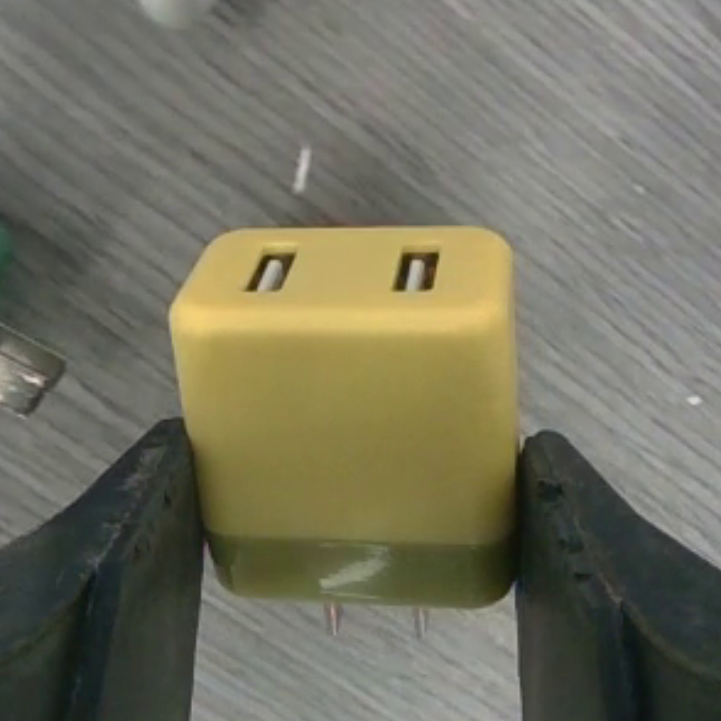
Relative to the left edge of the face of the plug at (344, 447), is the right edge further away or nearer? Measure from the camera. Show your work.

Normal (right, down, forward): x=-0.14, y=0.49, z=-0.86
Result: Nearer.

